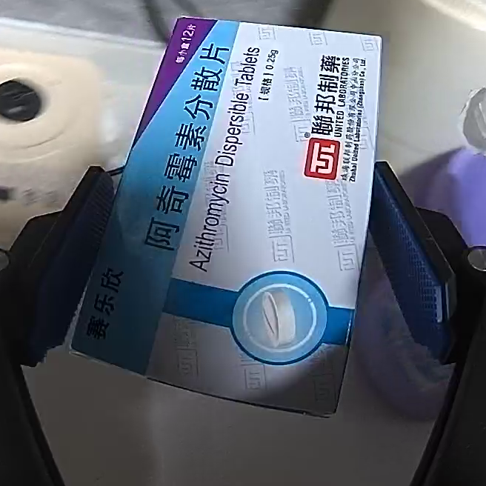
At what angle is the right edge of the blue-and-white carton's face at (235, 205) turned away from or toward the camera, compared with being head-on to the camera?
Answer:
4° toward the camera
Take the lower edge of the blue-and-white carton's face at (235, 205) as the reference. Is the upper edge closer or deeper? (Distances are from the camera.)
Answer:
Deeper
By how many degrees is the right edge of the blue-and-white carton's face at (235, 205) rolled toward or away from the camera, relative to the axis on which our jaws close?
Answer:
5° toward the camera
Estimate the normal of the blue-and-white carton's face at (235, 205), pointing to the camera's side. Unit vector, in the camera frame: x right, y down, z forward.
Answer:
[-0.05, -0.22, -0.97]
